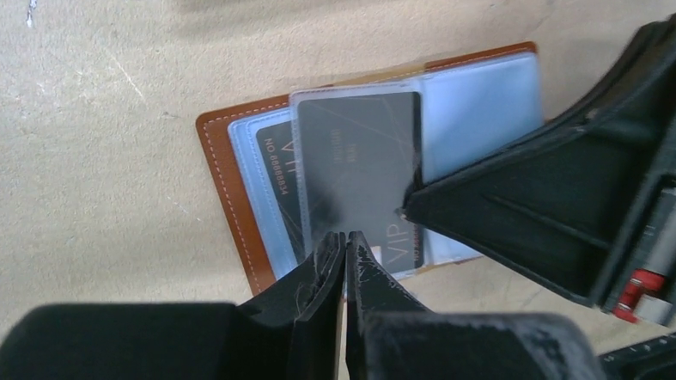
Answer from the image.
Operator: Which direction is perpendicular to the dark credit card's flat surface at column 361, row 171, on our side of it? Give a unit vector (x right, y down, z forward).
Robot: [0.14, 0.23, -0.96]
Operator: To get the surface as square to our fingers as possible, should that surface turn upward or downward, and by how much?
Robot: turn it downward by 36°
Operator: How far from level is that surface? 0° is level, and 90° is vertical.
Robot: 5°
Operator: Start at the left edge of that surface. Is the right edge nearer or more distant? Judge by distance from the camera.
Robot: more distant
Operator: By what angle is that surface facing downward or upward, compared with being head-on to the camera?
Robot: downward by 11°
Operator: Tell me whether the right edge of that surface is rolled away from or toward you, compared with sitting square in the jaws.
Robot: away from me
